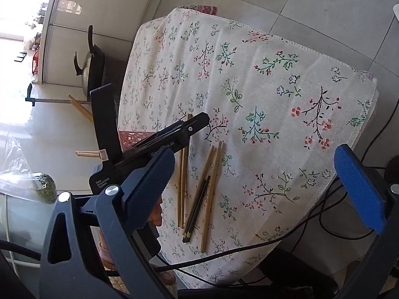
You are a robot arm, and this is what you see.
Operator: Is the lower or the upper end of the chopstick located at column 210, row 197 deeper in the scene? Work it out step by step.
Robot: Ends: upper column 220, row 141; lower column 202, row 252
Axis, lower to upper (right, down, forward): x=0.16, y=-0.92, z=-0.36
Result: Lower
